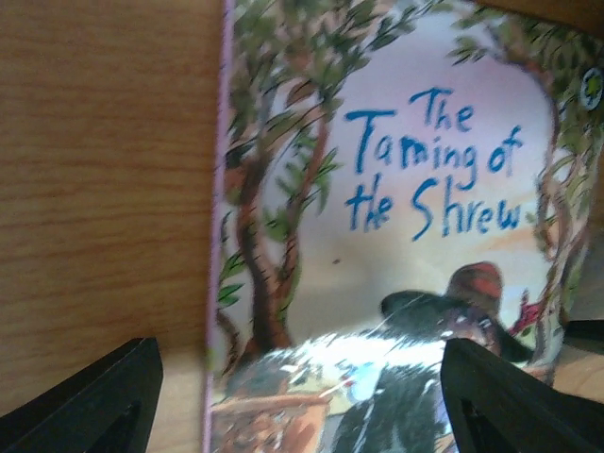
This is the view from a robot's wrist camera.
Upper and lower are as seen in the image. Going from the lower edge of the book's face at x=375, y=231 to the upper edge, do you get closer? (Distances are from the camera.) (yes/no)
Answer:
Yes.
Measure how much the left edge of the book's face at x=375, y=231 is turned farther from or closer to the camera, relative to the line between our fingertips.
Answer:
Closer by 14 degrees.
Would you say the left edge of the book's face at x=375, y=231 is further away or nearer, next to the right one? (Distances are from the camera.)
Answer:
Nearer.
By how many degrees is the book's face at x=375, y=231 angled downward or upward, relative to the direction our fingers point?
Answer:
Up by 16 degrees.
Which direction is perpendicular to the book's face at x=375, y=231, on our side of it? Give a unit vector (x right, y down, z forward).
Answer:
[0.24, 0.15, -0.96]
